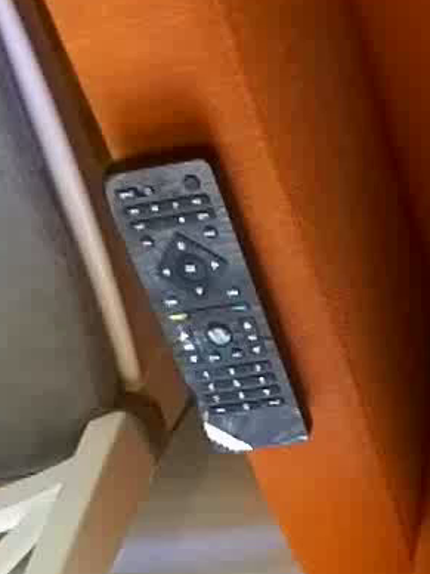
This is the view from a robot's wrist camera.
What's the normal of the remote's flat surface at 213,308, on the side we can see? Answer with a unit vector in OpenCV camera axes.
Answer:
[-0.27, 0.50, -0.82]
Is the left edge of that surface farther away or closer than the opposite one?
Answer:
Farther away
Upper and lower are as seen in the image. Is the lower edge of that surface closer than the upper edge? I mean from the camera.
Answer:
No
